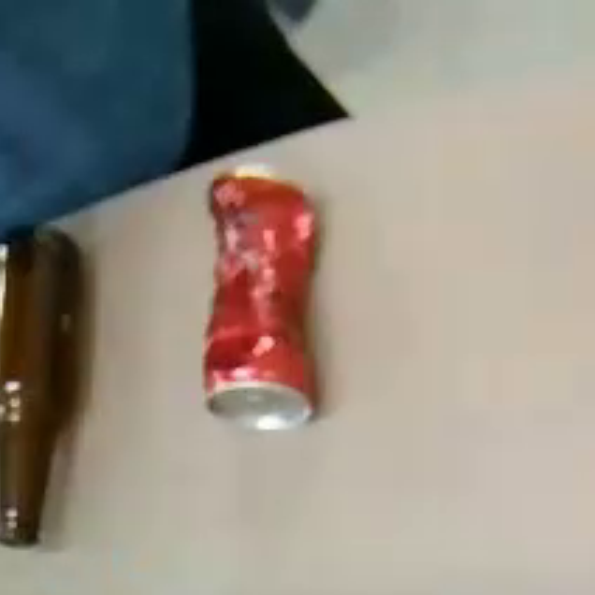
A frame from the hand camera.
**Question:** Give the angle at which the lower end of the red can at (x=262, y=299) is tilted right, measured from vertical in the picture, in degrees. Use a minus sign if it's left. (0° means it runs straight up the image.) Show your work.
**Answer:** Ends: lower (x=254, y=428); upper (x=266, y=170)
Result: -3

